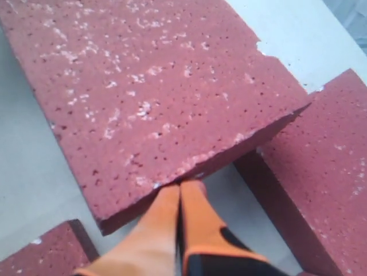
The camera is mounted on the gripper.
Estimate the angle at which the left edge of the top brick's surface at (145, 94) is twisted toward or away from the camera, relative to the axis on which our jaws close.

6° toward

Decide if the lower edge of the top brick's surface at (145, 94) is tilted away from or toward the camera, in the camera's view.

toward

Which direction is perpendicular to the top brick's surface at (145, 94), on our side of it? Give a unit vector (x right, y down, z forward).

x=0.14, y=-0.37, z=-0.92

